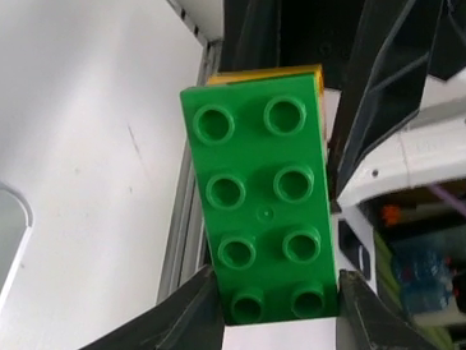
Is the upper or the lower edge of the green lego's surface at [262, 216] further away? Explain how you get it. Normal (right, down, forward): x=-0.09, y=0.25, z=-0.96
Result: lower
